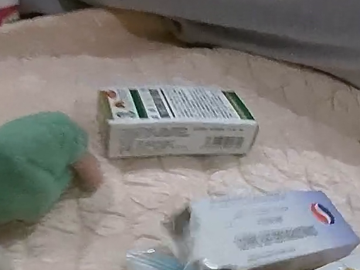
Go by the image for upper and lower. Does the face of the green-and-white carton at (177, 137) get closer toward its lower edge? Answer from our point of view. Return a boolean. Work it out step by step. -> Normal (right, down, forward): [0.29, 0.44, -0.85]
Result: False
